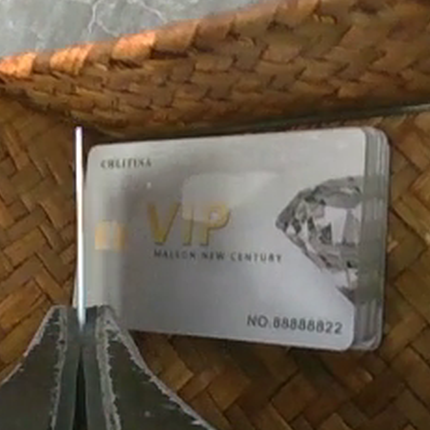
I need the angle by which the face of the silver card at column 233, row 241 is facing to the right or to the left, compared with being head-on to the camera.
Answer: to the left by 27 degrees
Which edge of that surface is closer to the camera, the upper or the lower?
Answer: the lower edge
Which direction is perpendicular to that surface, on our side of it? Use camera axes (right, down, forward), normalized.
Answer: x=-0.47, y=-0.17, z=-0.87
